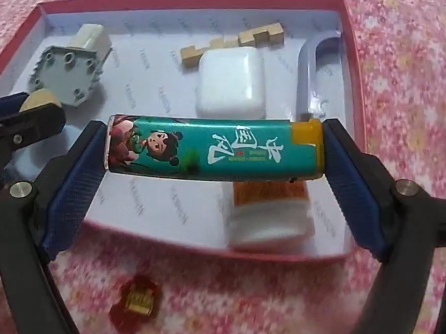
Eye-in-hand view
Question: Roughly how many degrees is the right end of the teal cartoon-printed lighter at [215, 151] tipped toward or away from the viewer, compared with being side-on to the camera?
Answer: toward by 3 degrees

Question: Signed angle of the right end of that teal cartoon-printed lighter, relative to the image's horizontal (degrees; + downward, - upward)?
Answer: 3

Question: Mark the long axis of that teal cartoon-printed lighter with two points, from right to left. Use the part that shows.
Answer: [324, 152] and [106, 142]

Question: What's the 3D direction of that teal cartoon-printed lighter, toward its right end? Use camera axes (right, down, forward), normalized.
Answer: x=1.00, y=0.05, z=-0.02

